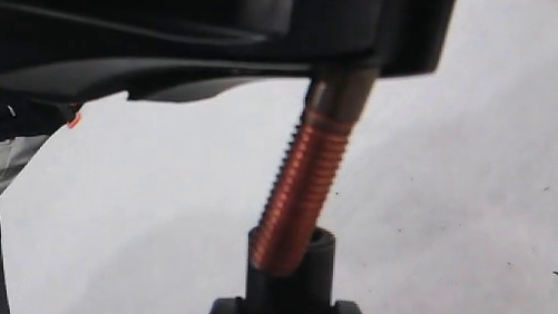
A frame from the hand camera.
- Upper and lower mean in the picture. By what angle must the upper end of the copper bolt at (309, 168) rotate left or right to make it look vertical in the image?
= turn it 21 deg left
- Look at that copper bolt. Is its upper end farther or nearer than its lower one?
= nearer
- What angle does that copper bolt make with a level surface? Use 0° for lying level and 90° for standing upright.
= 30 deg
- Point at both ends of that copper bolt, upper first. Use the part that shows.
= (351, 59) and (269, 274)
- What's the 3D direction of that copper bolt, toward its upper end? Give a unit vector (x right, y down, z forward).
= [0.31, -0.89, -0.33]
